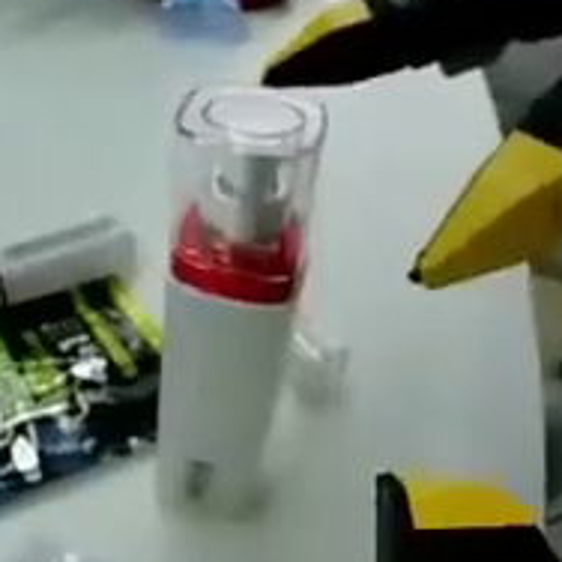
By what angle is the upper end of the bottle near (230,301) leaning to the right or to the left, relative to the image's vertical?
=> Right by 7°
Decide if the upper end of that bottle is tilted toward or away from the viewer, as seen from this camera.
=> Toward
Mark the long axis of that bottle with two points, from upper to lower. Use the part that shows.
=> (251,89) and (196,510)
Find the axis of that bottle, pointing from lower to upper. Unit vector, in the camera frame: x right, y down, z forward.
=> (0.14, -0.84, -0.52)
